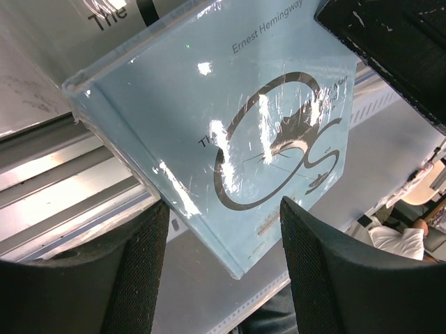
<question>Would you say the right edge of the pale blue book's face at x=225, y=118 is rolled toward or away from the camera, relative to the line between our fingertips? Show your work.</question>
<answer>Normal (right, down, forward): [0.60, 0.49, -0.63]
Line between the fingertips: [1.00, -0.01, -0.02]
Result: Away</answer>
